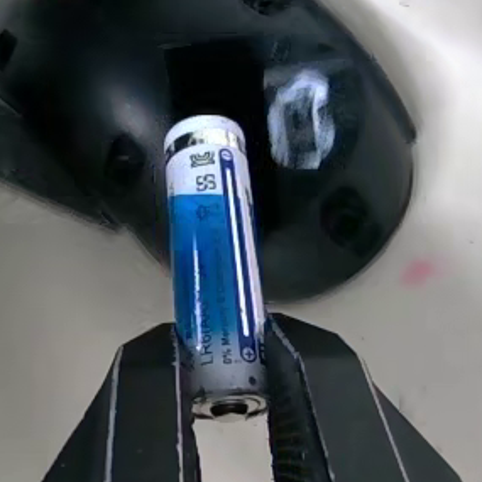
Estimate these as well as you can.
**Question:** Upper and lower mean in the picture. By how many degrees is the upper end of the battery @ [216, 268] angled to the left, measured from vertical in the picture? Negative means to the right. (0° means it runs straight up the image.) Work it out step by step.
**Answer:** Ends: upper [197, 115]; lower [233, 418]
Result: 7

